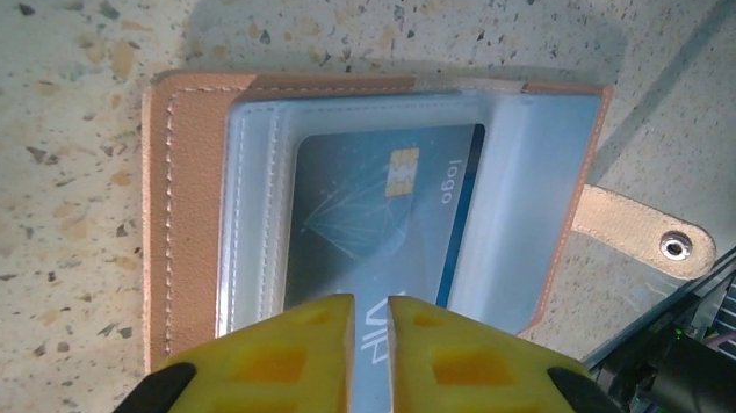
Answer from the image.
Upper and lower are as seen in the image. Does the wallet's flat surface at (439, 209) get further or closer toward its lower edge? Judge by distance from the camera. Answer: Further.
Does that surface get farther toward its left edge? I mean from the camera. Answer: No.
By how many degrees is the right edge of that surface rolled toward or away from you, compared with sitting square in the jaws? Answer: 40 degrees away.
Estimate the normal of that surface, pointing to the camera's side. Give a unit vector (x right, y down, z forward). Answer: x=0.63, y=0.39, z=-0.67
